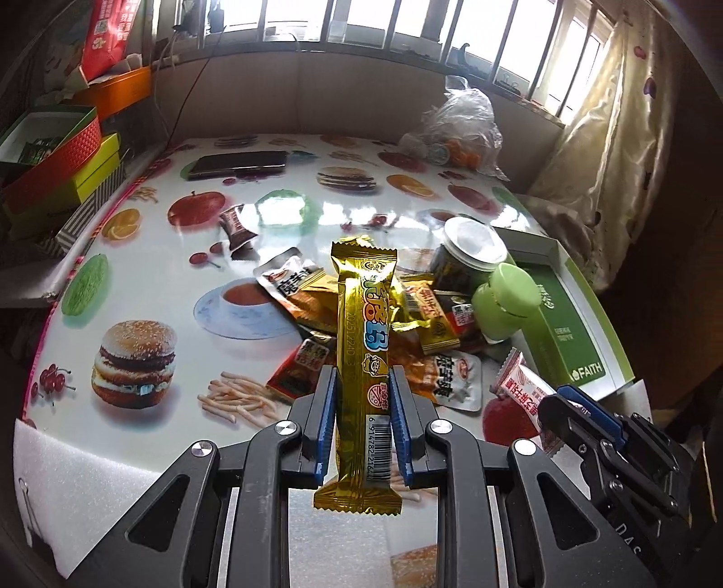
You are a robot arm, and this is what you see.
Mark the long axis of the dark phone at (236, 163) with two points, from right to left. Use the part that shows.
(286, 159) and (187, 170)
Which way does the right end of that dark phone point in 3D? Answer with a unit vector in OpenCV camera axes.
[0.96, -0.08, 0.26]
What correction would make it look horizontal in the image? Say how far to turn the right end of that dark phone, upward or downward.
Turn it down by 6°
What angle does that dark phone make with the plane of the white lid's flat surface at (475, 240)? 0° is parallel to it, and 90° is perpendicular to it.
1°
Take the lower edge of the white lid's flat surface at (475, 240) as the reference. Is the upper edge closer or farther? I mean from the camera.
Farther
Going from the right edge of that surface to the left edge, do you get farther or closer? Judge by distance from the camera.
Closer
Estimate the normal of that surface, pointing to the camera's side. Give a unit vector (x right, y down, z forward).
[0.16, -0.63, -0.76]
